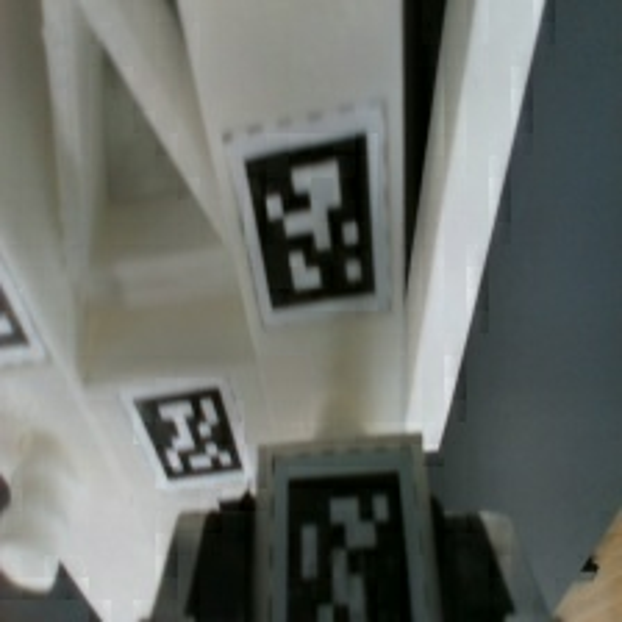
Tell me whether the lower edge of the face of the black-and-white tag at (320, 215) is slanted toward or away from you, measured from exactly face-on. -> Away.
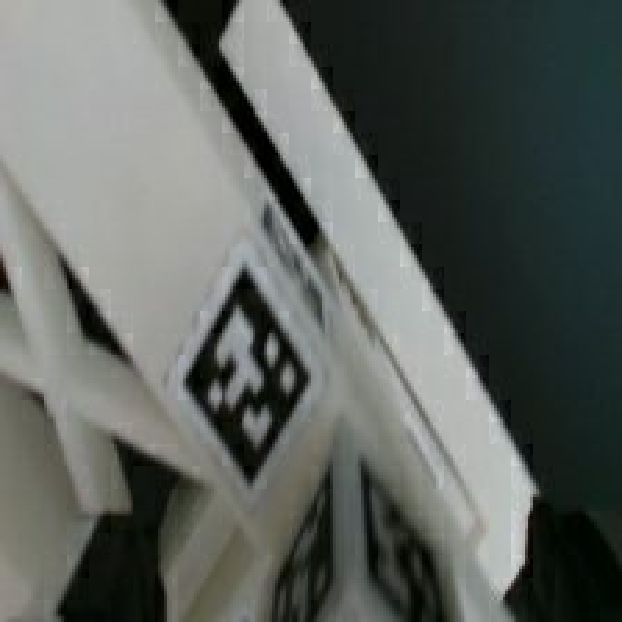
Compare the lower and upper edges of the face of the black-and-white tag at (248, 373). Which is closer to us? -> Upper.
